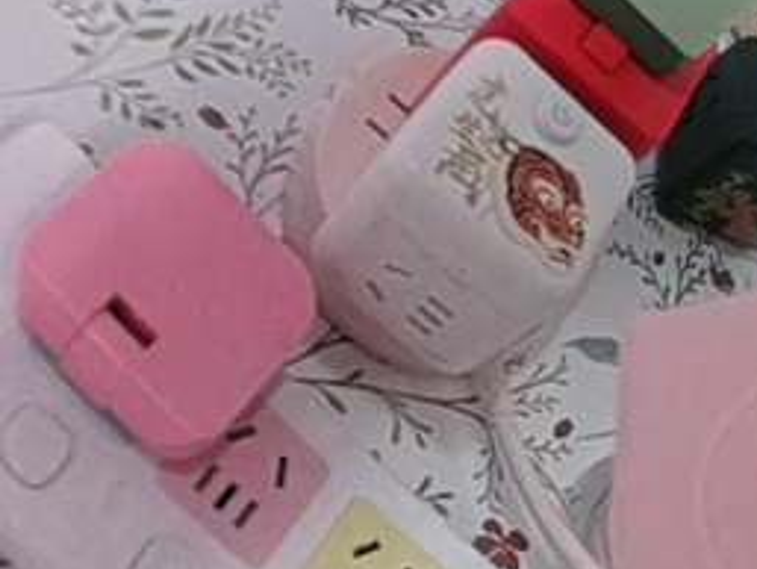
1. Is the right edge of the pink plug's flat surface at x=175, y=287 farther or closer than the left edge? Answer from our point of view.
Farther.
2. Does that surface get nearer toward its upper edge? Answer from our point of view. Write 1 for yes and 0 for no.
0
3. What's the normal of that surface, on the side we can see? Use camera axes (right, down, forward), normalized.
x=0.33, y=-0.36, z=-0.87
